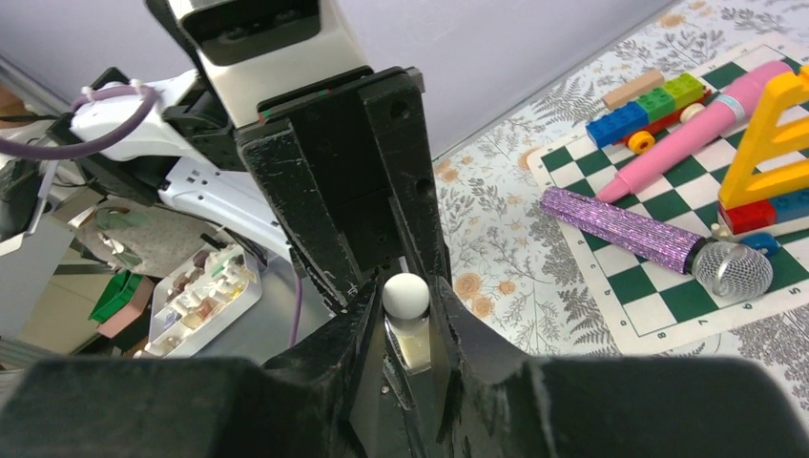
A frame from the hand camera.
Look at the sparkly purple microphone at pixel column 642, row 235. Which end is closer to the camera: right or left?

Right.

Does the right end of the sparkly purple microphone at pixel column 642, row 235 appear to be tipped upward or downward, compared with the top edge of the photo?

Down.

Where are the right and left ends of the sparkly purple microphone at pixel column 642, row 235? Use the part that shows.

column 768, row 287 and column 543, row 195

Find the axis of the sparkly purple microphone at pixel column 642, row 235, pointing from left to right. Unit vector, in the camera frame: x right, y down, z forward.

[0.49, 0.37, -0.79]

